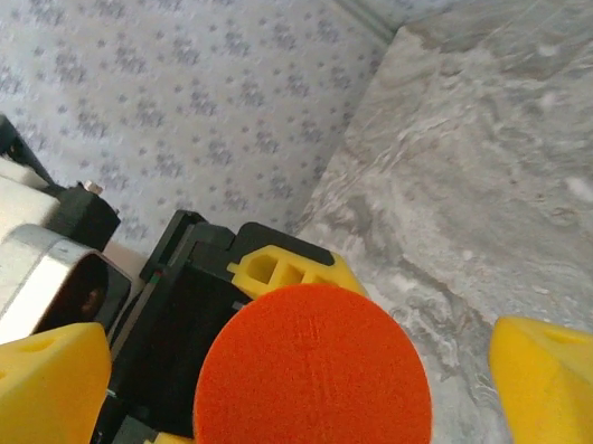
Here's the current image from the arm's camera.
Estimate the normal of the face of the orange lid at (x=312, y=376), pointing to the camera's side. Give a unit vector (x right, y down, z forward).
x=0.05, y=-0.37, z=-0.93
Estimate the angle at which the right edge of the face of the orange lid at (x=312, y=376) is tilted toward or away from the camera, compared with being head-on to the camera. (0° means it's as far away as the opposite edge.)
Away by 5°.
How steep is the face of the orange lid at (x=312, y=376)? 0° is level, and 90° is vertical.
58°.
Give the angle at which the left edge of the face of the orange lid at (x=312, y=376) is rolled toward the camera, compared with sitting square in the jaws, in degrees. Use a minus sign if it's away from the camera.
3
